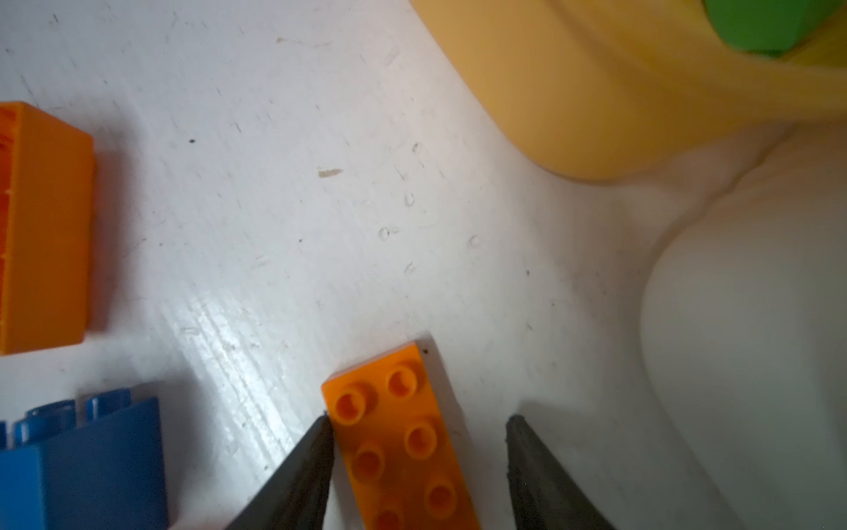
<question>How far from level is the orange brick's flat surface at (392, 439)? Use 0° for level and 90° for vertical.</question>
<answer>6 deg</answer>
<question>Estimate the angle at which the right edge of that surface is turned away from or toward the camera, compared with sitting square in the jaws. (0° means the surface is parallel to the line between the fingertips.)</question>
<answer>toward the camera by 1 deg</answer>
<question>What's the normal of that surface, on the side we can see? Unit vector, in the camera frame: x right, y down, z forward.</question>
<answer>x=0.00, y=-0.16, z=-0.99</answer>
